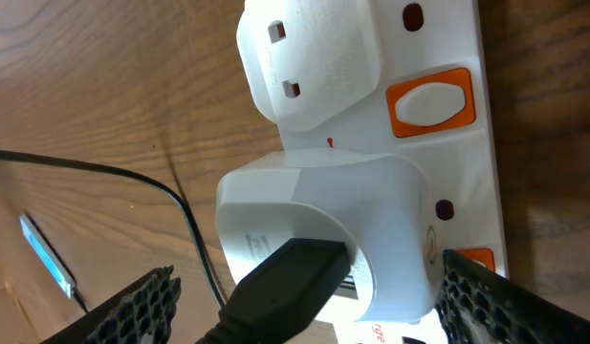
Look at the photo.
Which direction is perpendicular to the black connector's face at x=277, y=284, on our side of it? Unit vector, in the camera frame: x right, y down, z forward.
[-0.19, -0.95, -0.25]
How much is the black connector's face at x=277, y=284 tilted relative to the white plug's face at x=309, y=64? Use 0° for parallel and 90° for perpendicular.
88 degrees
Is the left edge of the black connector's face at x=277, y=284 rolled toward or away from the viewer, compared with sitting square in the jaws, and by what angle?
Away by 11 degrees
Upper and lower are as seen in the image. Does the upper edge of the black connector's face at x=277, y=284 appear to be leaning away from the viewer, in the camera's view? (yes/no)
Yes
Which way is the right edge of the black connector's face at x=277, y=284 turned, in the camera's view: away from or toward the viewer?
Toward
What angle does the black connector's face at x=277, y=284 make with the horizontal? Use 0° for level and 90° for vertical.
89 degrees
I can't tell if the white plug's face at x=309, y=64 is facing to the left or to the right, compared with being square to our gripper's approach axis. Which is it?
Left
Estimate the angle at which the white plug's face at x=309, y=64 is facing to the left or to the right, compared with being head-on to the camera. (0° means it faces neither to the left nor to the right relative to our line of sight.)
Left by 30 degrees
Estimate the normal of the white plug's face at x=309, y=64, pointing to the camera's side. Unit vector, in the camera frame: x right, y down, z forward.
[-0.53, 0.35, -0.77]
